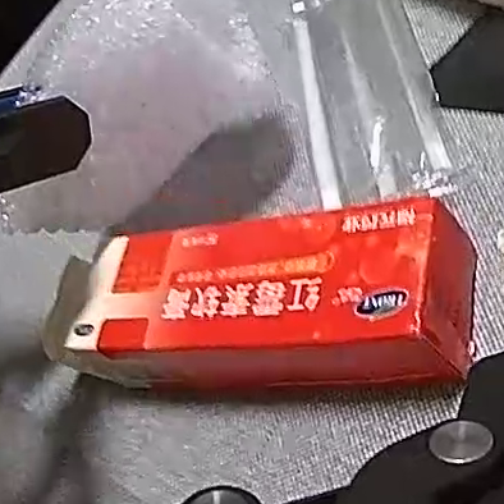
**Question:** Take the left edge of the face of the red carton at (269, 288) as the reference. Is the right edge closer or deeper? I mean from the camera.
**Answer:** Closer

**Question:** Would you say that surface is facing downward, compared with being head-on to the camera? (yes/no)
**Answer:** No

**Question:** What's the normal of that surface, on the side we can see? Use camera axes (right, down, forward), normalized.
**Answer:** [-0.55, -0.48, -0.68]

